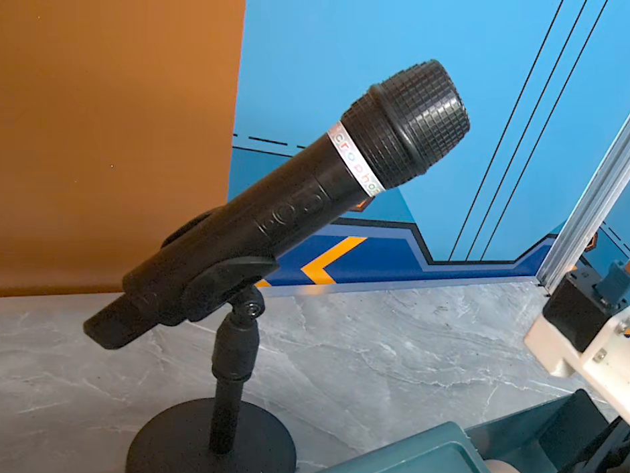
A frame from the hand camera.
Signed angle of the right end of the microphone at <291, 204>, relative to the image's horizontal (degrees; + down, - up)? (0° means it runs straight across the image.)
-35
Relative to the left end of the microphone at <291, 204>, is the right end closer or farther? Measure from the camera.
closer
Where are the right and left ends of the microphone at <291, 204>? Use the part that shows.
<456, 90> and <95, 341>
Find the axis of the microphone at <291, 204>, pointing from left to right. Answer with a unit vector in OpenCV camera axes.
[0.78, -0.57, -0.25]
